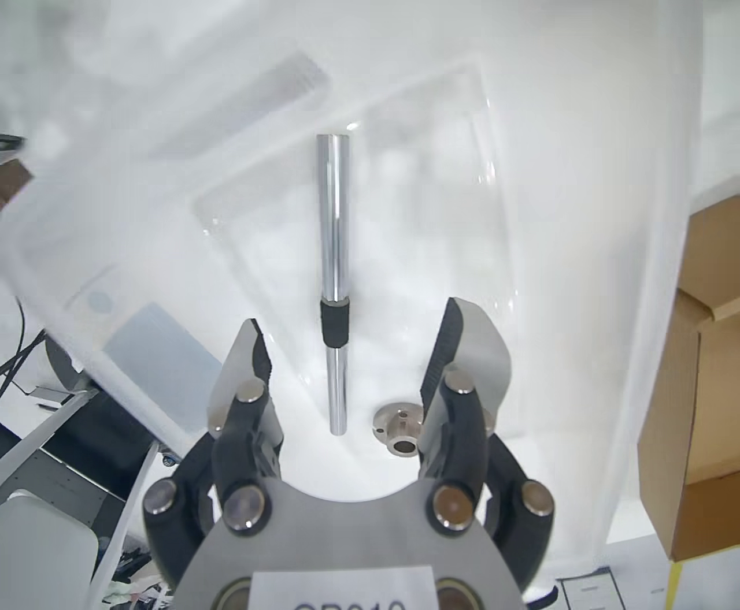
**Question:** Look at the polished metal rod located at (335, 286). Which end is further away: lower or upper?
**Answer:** lower

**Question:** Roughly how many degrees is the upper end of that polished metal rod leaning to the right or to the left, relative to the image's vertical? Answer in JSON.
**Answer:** {"direction": "left", "degrees": 1}

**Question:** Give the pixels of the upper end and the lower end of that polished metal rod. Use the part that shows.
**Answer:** (334, 134) and (337, 435)

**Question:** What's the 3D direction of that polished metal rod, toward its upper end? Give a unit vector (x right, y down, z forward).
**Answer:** x=0.05, y=-0.87, z=-0.49

